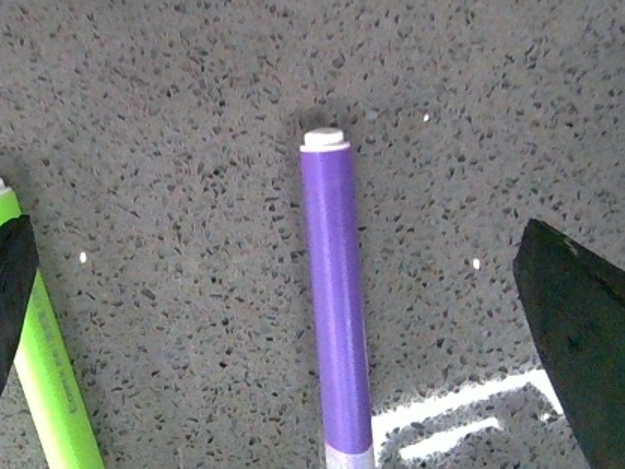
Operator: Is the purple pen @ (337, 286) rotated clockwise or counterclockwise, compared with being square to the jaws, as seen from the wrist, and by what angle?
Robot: 7° CCW
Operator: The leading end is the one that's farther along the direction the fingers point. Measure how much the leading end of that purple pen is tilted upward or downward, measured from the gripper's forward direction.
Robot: 61° up
